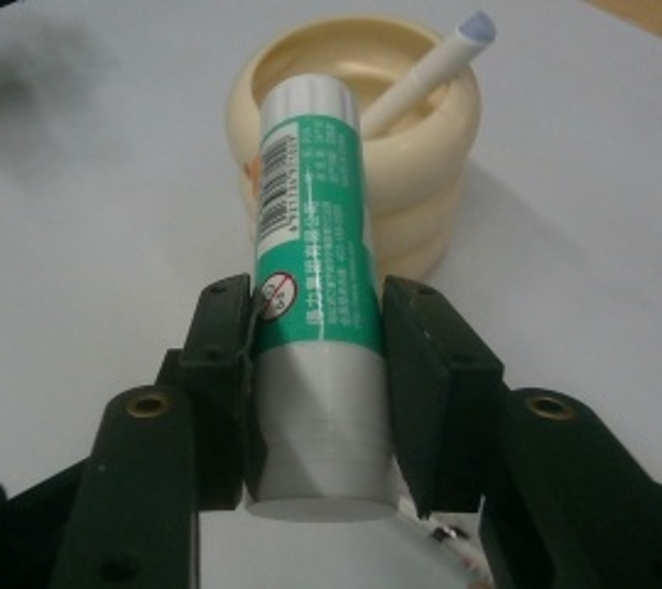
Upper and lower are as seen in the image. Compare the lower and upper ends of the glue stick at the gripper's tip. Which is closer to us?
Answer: Lower
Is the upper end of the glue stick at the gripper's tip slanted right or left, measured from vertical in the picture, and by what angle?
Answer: Left by 2°
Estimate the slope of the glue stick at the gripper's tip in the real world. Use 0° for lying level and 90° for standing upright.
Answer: 2°
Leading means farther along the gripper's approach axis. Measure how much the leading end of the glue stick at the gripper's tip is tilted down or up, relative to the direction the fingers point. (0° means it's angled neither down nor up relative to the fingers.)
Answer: Up by 43°
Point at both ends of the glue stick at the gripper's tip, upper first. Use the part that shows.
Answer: (311, 74) and (329, 519)
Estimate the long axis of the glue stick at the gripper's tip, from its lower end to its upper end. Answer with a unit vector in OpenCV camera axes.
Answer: [-0.04, -0.87, 0.49]
